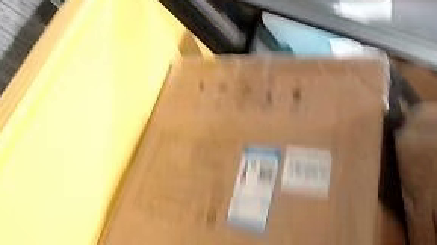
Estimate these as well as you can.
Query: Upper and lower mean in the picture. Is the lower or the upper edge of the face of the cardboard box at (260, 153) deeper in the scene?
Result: upper
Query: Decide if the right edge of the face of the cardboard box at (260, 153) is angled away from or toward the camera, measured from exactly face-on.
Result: toward
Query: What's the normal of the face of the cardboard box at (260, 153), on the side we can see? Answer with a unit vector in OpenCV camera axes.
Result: (-0.56, -0.41, -0.72)
